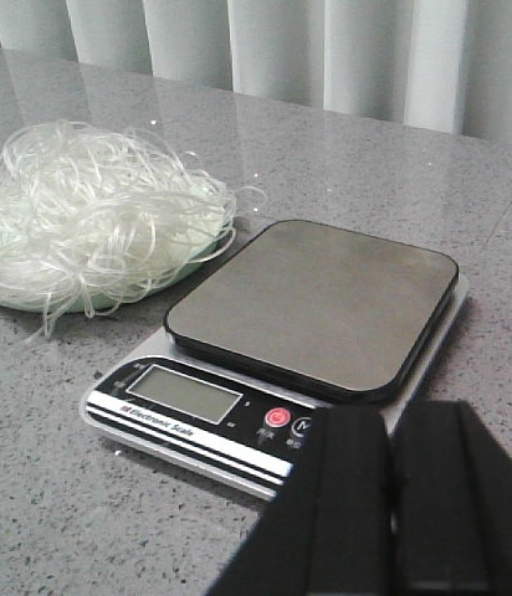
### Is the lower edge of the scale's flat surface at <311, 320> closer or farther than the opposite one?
Closer

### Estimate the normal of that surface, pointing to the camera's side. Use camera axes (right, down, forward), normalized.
[-0.07, -0.81, -0.59]

